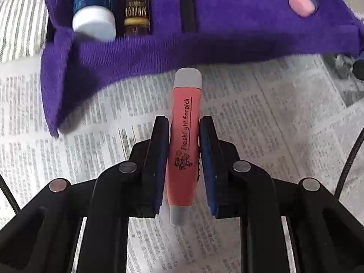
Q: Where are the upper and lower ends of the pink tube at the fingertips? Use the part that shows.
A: <188, 67> and <178, 225>
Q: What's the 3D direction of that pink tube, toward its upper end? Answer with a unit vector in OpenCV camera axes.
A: [0.06, -0.98, 0.17]
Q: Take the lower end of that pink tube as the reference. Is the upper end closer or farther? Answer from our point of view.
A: Farther.
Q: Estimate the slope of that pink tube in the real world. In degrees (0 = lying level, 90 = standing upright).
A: 5°.
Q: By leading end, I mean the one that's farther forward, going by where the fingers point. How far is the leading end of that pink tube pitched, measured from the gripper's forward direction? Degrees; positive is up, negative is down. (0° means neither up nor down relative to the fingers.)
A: 47
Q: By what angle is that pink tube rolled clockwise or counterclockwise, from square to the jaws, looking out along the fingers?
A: Clockwise by 5°.
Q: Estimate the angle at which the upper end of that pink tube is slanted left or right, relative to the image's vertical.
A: Right by 4°.
